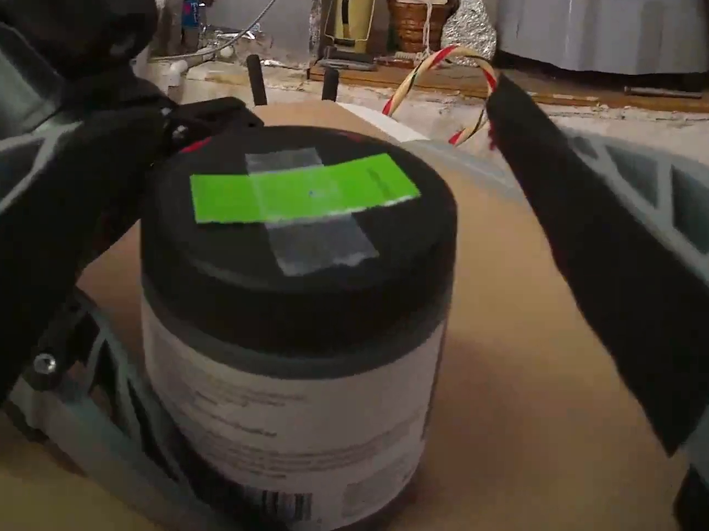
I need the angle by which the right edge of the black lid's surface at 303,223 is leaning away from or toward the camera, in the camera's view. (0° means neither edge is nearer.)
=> 5 degrees away
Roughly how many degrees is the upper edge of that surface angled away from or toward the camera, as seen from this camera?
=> 56 degrees away
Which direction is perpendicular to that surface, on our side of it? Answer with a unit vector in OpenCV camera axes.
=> [0.08, -0.79, -0.61]
